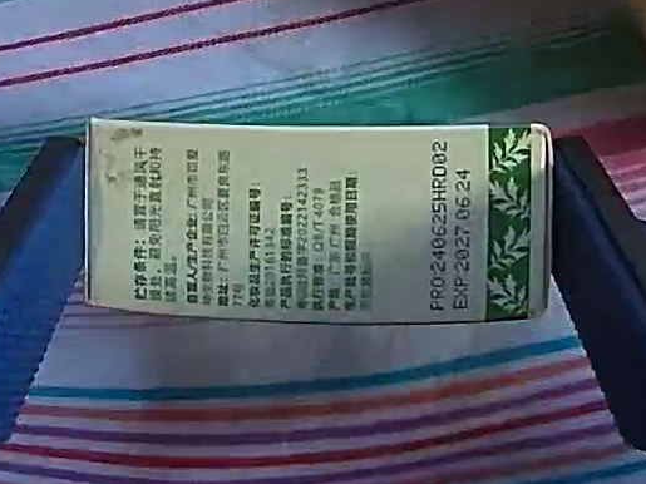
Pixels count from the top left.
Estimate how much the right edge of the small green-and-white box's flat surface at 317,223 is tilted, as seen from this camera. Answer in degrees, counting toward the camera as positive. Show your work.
Normal (right, down, forward): x=-0.09, y=0.09, z=-0.99
Result: 5

